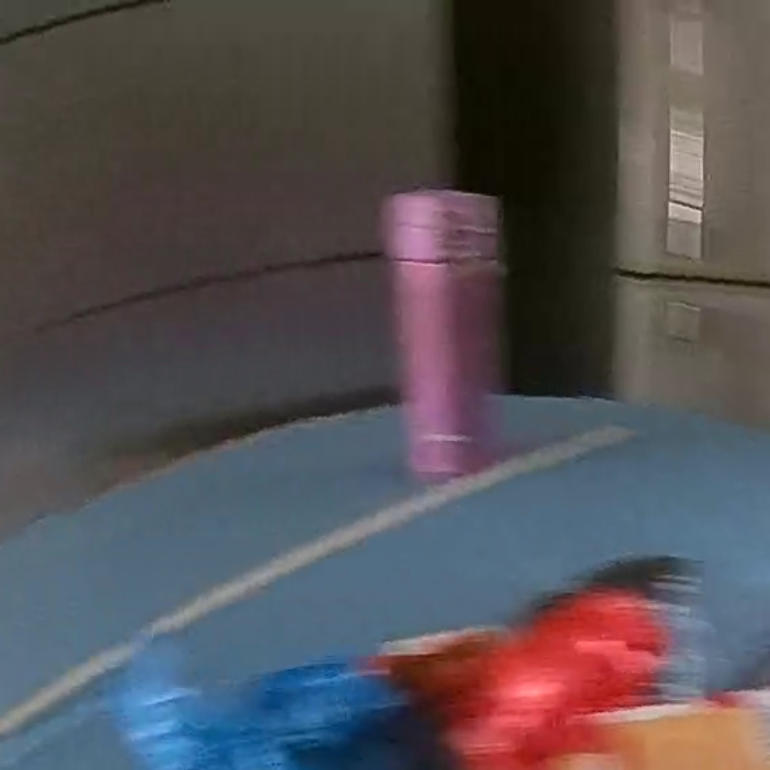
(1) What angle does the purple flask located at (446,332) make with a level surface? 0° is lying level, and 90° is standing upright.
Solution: 88°
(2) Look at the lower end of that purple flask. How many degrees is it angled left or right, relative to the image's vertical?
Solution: Right by 3°
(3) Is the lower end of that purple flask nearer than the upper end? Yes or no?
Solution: No
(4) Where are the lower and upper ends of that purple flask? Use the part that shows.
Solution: (453,478) and (438,189)
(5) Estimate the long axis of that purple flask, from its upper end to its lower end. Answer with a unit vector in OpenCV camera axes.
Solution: (0.10, 0.96, 0.25)
